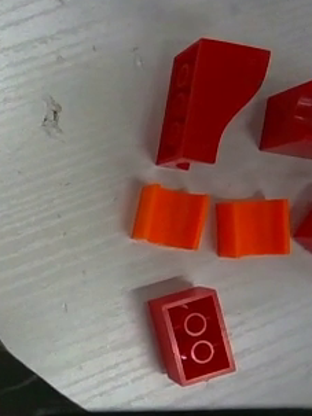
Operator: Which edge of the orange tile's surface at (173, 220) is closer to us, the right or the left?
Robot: The left edge.
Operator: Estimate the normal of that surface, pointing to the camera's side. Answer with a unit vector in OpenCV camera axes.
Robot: (0.24, -0.01, -0.97)
